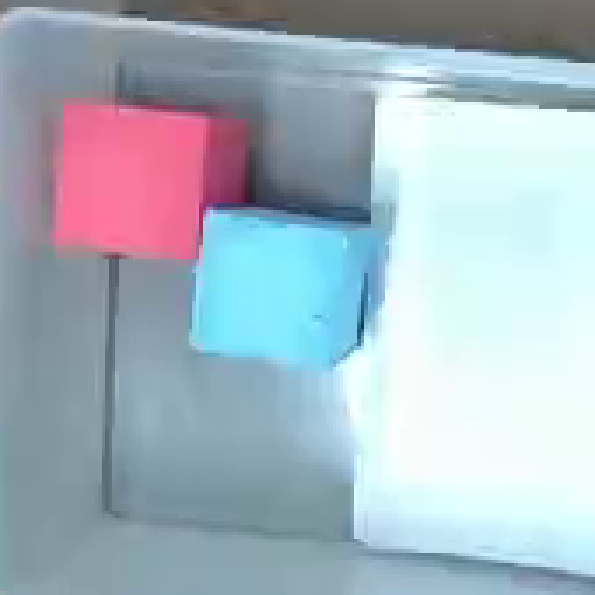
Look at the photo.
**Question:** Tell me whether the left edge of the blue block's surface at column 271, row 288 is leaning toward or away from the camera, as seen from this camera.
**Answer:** Away from the camera

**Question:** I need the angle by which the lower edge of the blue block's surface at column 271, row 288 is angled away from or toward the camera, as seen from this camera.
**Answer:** Away from the camera by 5°

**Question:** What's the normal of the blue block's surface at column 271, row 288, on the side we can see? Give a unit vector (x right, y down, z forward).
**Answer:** [-0.21, 0.09, -0.97]

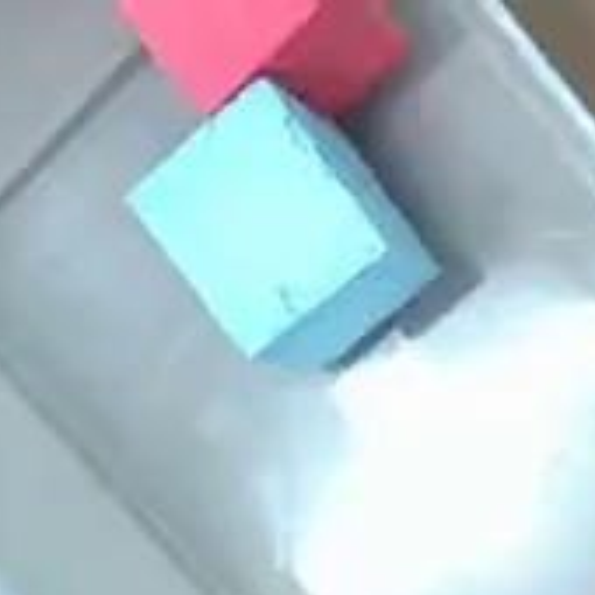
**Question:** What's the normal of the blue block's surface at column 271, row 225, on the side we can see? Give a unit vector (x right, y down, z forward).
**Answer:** [-0.36, -0.09, -0.93]

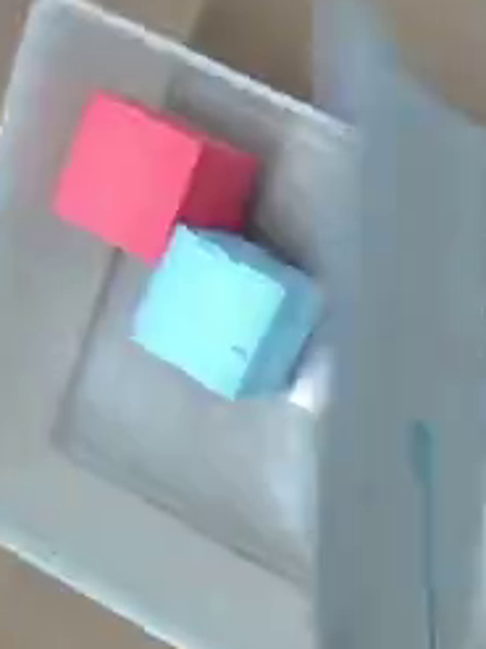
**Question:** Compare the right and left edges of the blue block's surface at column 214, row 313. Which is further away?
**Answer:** The left edge

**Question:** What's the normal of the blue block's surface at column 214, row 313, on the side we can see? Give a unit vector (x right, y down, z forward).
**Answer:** [-0.40, 0.02, -0.91]

